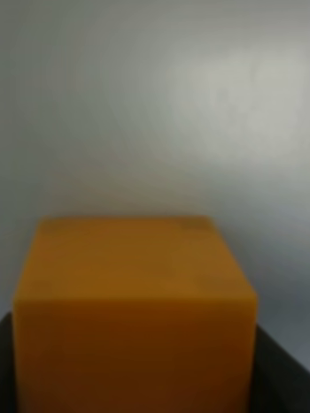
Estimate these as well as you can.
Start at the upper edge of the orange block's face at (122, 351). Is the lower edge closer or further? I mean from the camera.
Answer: further
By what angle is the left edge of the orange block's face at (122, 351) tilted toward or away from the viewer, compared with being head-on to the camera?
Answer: 4° toward
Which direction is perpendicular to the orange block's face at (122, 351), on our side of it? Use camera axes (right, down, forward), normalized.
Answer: [0.11, 0.29, -0.95]
